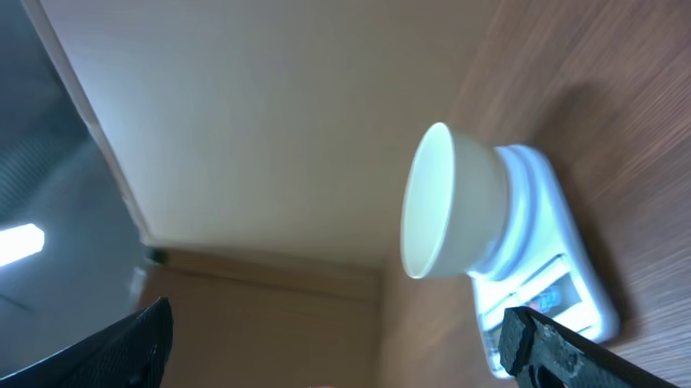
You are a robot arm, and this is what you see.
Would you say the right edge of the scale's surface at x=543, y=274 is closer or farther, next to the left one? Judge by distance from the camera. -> Closer.
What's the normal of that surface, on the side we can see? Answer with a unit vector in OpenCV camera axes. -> [-0.99, -0.09, -0.11]
